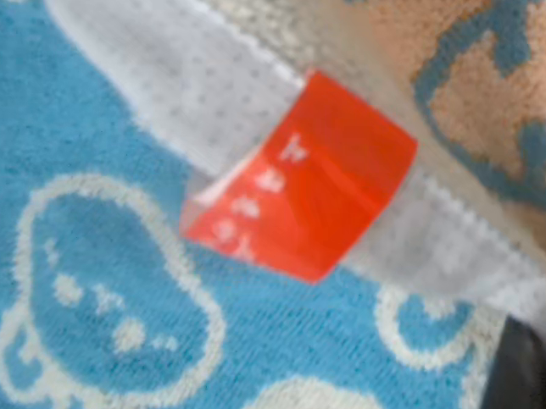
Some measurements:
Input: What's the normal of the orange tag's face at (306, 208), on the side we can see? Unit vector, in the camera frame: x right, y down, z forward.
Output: x=-0.40, y=0.54, z=-0.74
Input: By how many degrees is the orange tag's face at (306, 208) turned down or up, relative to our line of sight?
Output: down by 36°
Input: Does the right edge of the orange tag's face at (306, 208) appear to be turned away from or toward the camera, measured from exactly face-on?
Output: toward
